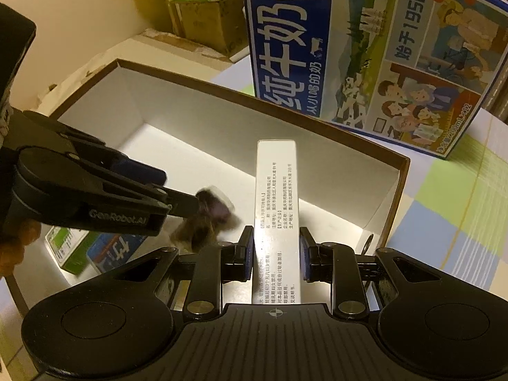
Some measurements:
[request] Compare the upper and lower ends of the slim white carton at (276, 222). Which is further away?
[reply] the upper end
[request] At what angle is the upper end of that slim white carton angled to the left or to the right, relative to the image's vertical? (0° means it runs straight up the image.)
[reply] to the left by 2 degrees
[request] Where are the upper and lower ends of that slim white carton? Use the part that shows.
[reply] (273, 139) and (278, 304)
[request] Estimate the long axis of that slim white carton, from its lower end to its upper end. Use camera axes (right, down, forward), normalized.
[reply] [0.01, -0.91, 0.43]
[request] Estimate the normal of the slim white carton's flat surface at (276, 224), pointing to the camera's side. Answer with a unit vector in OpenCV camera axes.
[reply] [-0.10, -0.42, -0.90]
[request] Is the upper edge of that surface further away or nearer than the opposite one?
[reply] further away
